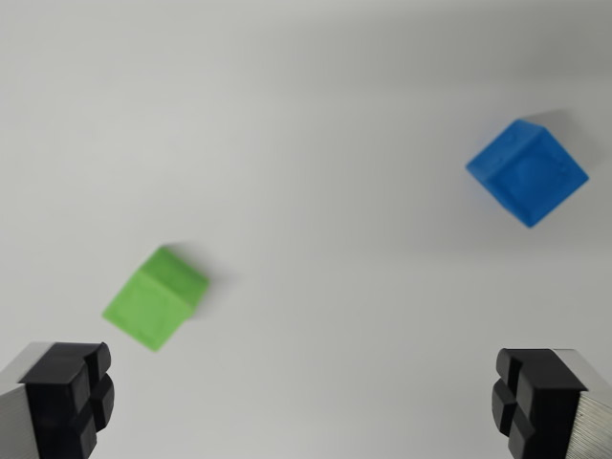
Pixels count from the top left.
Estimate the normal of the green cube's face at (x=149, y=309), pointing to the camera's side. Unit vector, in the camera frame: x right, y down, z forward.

[-0.03, 0.31, -0.95]

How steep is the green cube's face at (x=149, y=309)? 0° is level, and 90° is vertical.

1°.

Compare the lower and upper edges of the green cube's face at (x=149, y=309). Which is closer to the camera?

The upper edge.

